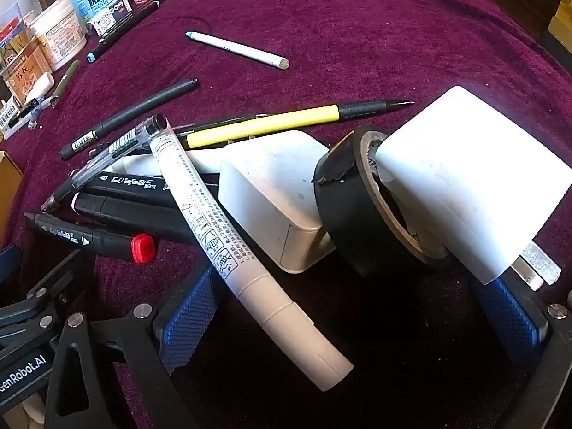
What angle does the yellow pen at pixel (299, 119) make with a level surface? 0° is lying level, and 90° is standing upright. 4°
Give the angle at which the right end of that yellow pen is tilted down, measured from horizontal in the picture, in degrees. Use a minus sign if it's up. -10
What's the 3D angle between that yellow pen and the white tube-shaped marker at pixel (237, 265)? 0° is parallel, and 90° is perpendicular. 62°
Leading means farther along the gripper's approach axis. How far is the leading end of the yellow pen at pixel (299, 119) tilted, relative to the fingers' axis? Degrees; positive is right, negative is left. 75
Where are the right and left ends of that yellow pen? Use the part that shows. (413, 102) and (186, 142)
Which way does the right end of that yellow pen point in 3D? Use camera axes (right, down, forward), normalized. [0.98, -0.21, -0.03]
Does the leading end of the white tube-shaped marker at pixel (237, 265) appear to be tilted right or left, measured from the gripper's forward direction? left
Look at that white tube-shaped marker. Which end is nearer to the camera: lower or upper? the lower end
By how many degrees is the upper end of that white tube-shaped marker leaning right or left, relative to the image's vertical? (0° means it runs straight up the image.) 37° left
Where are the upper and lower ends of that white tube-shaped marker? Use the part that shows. (158, 132) and (341, 379)
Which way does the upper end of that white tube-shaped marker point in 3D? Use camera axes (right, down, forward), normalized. [-0.61, -0.69, 0.39]
